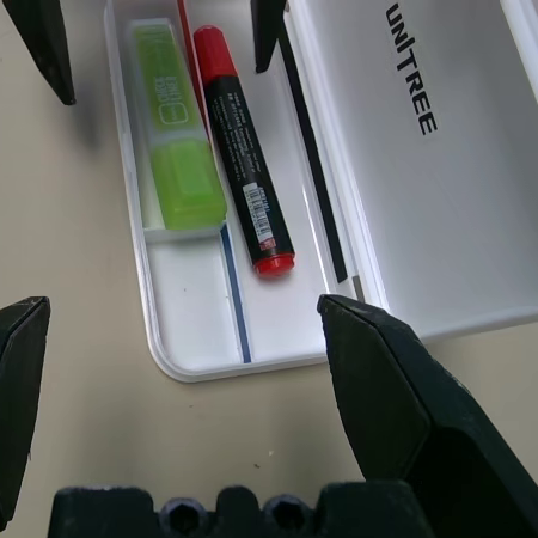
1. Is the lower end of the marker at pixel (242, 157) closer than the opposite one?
yep
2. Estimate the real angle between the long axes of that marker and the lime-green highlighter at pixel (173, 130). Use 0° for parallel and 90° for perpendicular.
9°
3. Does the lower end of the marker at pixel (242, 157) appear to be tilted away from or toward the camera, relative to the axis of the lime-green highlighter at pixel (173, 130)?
away
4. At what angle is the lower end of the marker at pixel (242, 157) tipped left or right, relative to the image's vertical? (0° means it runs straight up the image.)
17° right
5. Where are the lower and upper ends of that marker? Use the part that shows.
(278, 276) and (203, 27)
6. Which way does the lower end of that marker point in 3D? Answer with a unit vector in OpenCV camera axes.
(0.27, 0.94, -0.20)
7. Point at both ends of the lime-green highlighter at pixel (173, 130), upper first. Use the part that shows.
(148, 16) and (196, 230)
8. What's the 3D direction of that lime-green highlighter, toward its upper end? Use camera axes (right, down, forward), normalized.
(-0.25, -0.90, 0.35)
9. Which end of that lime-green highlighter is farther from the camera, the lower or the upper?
upper
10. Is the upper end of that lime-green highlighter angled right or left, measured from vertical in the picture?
left
